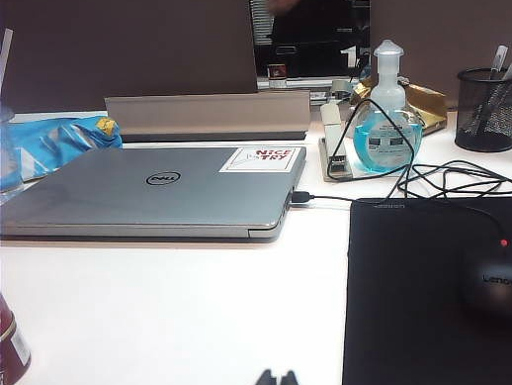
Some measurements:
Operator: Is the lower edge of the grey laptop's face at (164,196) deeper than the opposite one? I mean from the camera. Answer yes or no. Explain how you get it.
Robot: Normal (right, down, forward): [-0.12, -0.90, -0.42]
Result: no
